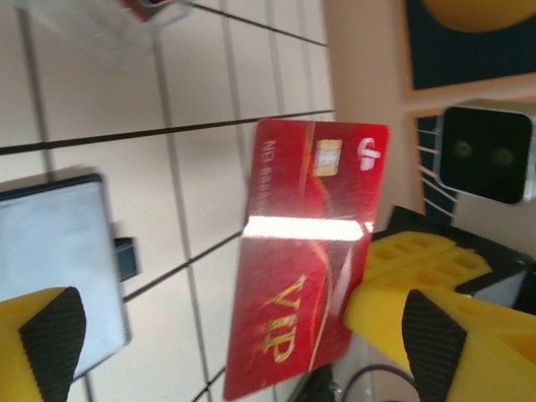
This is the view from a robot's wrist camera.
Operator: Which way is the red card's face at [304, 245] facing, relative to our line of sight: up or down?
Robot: Down
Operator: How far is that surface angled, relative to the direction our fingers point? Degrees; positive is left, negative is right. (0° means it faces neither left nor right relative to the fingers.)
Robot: -29
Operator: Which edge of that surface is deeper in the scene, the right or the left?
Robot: Right
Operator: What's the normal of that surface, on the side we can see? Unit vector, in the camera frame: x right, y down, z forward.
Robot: (0.53, 0.30, -0.79)
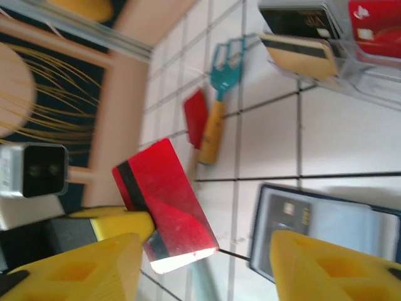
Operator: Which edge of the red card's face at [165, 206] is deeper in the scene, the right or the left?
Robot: Left
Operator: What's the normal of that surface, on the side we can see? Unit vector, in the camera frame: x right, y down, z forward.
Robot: (-0.35, 0.01, -0.94)
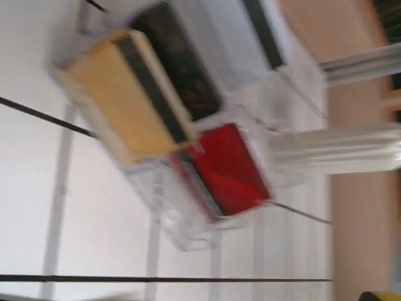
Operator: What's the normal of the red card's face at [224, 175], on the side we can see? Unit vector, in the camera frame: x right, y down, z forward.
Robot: (0.07, 0.51, -0.85)
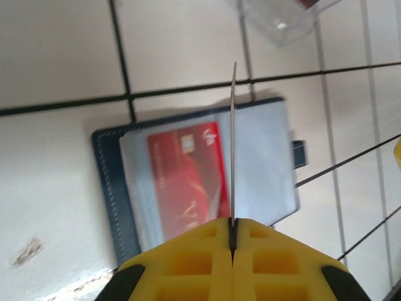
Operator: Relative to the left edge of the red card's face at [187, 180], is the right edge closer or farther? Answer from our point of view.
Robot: Farther
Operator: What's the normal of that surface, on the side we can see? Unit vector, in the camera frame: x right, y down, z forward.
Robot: (0.56, 0.05, -0.83)
